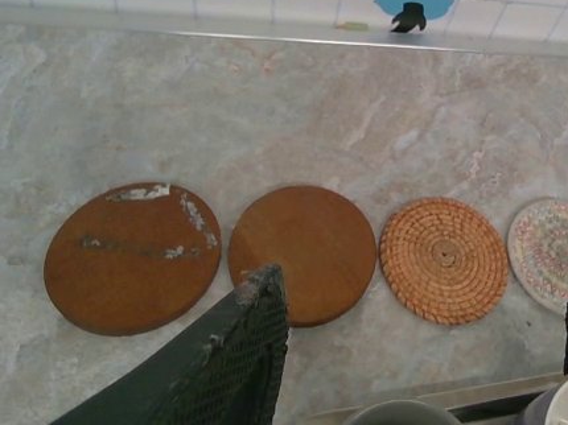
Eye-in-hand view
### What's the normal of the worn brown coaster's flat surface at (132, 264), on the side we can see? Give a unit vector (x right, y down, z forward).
[0.03, -0.45, -0.89]

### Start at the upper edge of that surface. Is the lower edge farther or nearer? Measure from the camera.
nearer

